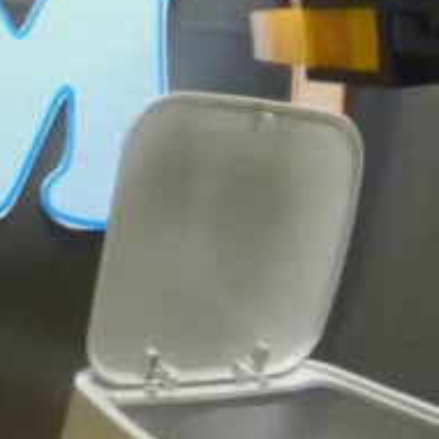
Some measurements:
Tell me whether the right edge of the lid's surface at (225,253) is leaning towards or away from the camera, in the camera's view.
away
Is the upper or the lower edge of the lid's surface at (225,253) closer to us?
upper
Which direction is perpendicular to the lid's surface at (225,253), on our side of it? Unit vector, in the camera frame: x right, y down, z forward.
[0.57, 0.15, -0.81]
